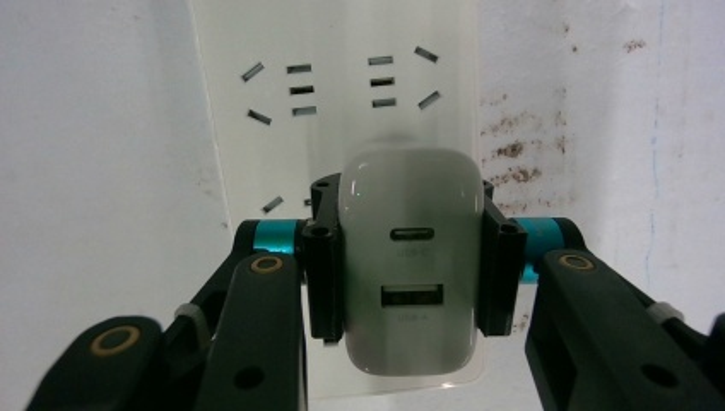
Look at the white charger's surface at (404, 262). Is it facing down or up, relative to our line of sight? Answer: down
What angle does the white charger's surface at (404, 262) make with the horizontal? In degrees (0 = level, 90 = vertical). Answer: 6 degrees
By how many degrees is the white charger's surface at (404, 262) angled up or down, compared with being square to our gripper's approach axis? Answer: 11 degrees up
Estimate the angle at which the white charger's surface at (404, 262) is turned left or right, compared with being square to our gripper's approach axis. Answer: 0 degrees
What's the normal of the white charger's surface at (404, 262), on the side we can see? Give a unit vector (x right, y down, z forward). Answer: (0.01, 0.12, -0.99)
